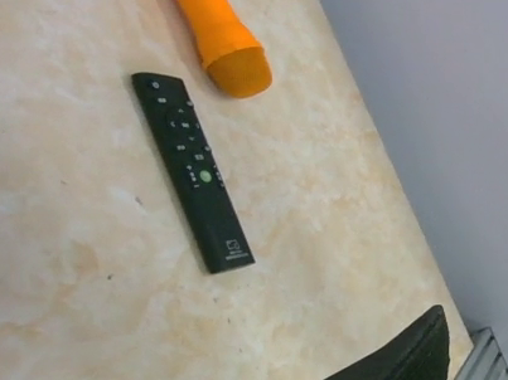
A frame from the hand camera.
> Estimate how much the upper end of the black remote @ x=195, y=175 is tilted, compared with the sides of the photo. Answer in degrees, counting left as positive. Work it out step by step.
Ends: upper x=154, y=70; lower x=233, y=270
Result: 21
